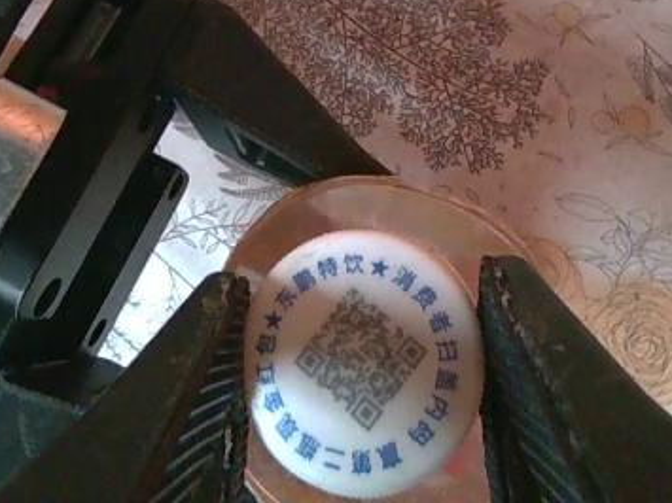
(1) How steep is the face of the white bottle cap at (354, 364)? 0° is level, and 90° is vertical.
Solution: 6°
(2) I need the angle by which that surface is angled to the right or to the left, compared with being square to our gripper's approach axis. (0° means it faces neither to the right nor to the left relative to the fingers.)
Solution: 5° to the left
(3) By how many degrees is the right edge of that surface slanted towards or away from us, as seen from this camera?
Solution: 4° towards us
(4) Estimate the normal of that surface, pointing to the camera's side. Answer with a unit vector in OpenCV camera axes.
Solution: x=-0.09, y=0.04, z=-0.99
